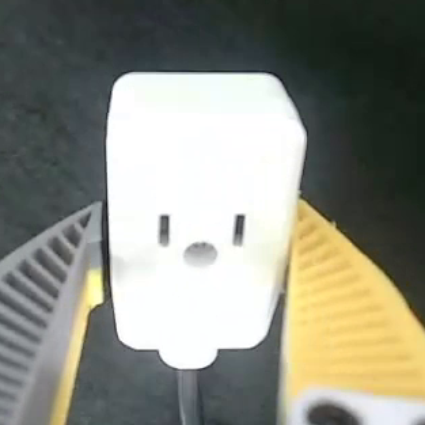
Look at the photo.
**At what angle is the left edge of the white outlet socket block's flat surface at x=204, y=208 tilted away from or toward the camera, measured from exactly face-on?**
Toward by 5 degrees

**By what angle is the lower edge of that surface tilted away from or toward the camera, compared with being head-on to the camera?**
Away by 35 degrees

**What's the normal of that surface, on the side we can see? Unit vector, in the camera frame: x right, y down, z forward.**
(0.08, 0.57, -0.81)

